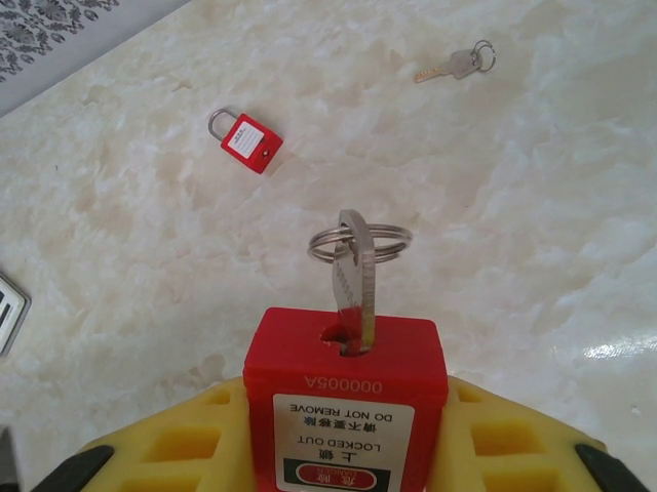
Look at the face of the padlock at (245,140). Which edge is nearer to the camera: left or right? the right edge
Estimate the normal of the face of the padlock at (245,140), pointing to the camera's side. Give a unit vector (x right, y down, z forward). [-0.40, -0.20, -0.90]
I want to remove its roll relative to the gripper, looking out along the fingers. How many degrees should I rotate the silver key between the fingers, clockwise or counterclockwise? turn it counterclockwise by 1°
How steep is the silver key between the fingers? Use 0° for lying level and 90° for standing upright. 12°
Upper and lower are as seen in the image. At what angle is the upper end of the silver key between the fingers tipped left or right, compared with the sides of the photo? right by 1°
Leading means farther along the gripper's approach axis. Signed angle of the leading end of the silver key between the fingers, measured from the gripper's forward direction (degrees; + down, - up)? -65
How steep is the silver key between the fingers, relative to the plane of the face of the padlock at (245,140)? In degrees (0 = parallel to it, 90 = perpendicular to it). 11°
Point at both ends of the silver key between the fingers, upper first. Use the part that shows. (357,210) and (355,355)
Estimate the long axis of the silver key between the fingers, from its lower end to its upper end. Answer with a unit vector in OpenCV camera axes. [0.01, -1.00, 0.00]
